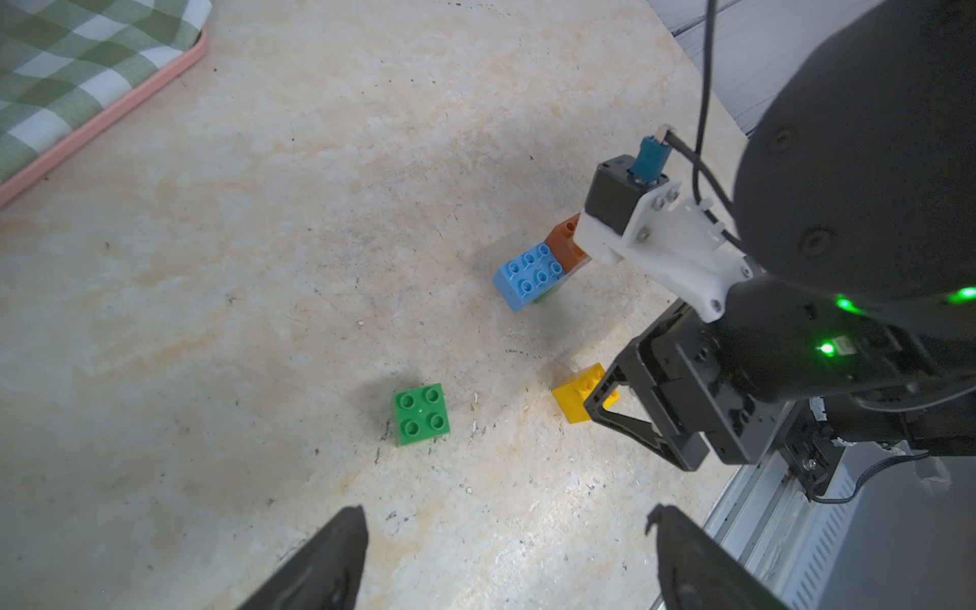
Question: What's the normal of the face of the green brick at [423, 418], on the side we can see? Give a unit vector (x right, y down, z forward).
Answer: [0.30, -0.33, -0.89]

